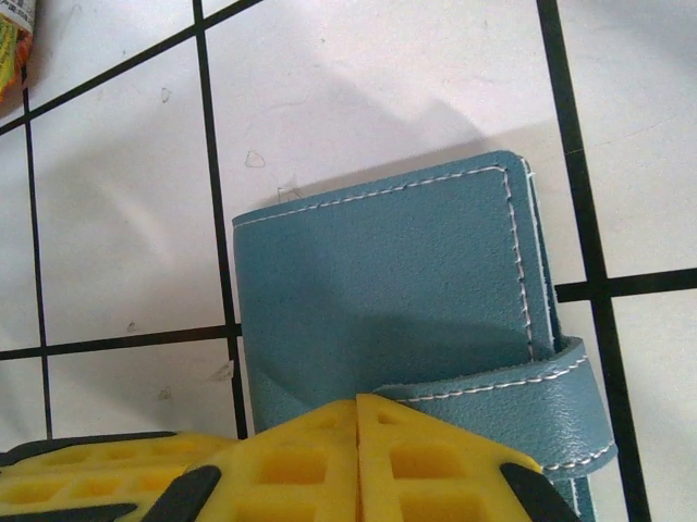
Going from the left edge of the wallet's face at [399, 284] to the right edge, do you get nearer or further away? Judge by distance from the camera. nearer
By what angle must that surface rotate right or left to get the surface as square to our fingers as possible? turn it right by 28 degrees
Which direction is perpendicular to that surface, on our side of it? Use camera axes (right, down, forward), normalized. [-0.43, -0.03, -0.90]
